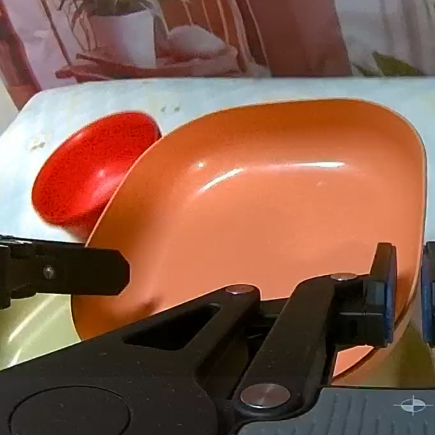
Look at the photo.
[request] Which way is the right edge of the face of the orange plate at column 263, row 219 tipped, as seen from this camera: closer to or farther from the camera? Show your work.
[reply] Normal (right, down, forward): x=-0.41, y=-0.58, z=-0.70
Result: Closer to the camera
